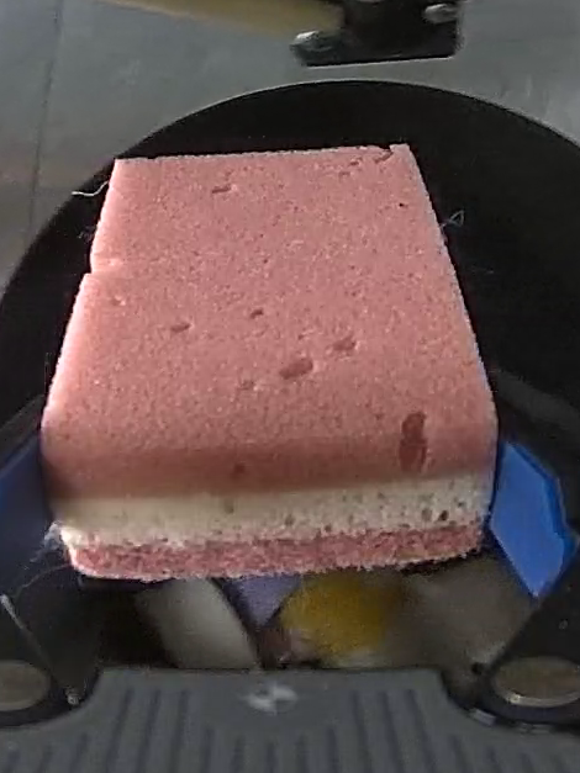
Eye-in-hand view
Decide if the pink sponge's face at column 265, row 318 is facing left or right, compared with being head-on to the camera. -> left
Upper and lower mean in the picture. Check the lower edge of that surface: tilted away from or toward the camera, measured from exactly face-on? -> toward the camera
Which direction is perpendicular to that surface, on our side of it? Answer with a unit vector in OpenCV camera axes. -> (-0.08, -0.75, -0.66)
